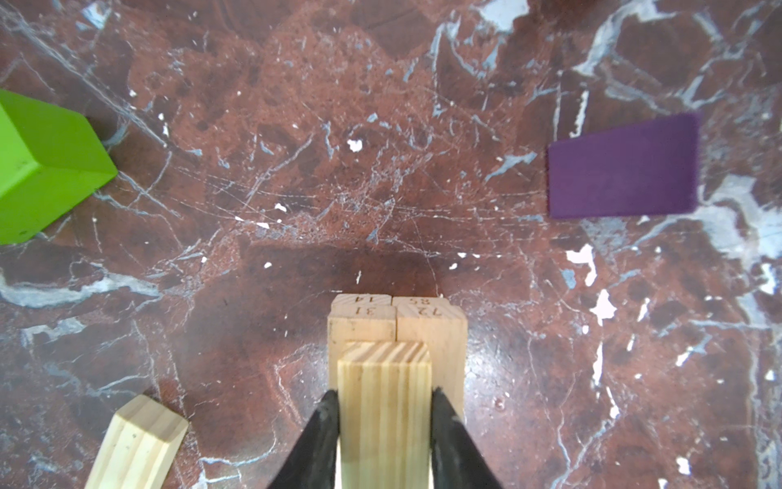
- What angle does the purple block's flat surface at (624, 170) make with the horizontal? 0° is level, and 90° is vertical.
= 45°.
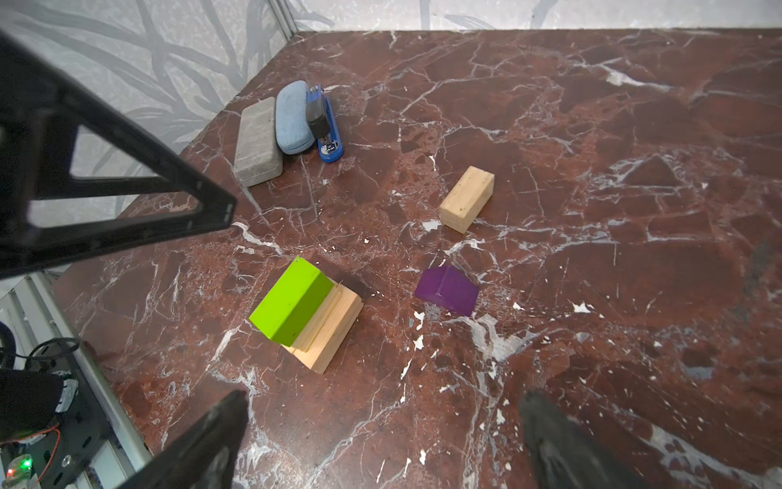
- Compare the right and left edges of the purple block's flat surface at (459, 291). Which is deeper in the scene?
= The right edge.
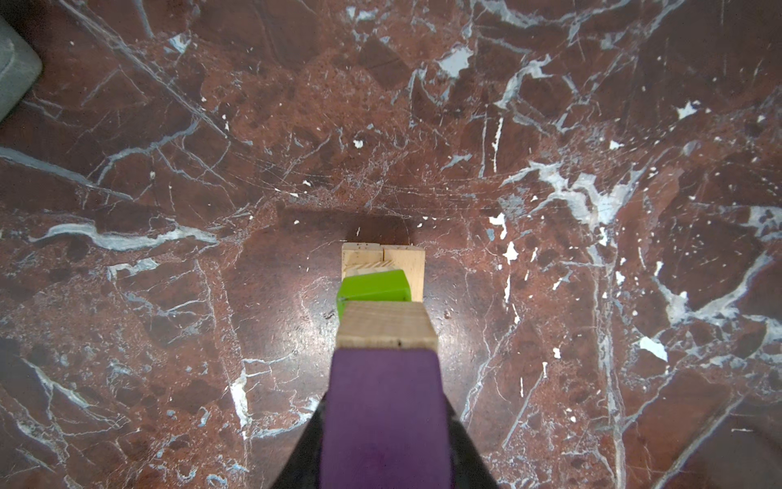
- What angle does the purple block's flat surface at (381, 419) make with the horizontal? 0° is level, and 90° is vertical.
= 46°.
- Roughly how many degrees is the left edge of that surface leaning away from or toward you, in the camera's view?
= 0°.
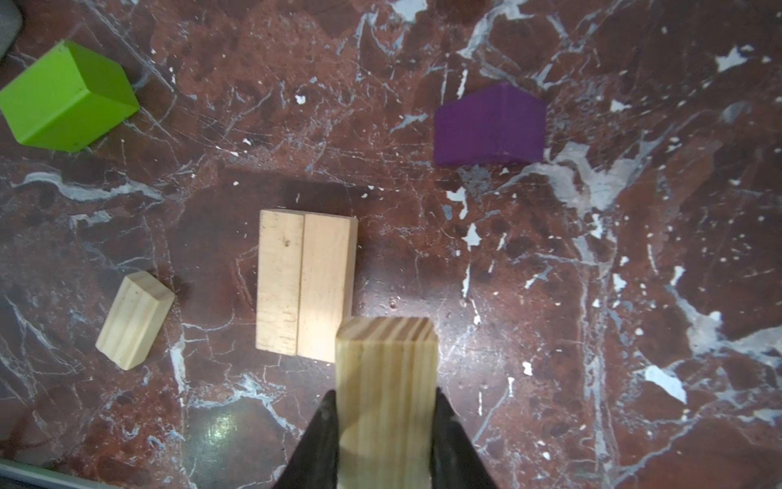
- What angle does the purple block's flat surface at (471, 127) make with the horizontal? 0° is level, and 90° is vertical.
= 46°.
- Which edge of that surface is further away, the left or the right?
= The left edge.
